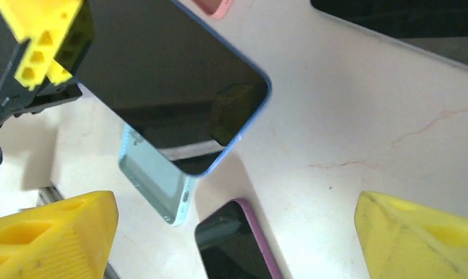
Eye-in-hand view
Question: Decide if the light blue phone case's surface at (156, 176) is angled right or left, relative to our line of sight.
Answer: left

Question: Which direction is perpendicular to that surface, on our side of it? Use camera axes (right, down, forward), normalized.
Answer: [-0.70, 0.00, -0.71]

